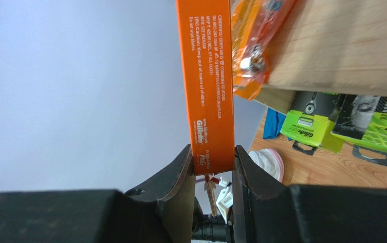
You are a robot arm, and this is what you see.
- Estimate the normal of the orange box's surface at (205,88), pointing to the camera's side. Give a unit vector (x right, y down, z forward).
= x=-0.05, y=0.35, z=-0.94
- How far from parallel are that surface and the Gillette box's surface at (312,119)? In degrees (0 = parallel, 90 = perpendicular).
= 75°
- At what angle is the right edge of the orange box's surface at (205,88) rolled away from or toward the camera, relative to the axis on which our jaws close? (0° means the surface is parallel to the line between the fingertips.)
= 3° away
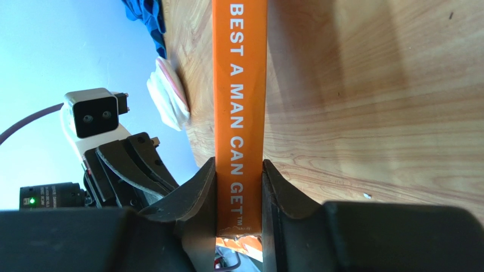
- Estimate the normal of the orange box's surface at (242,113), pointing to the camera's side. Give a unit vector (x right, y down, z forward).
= x=0.07, y=0.18, z=-0.98
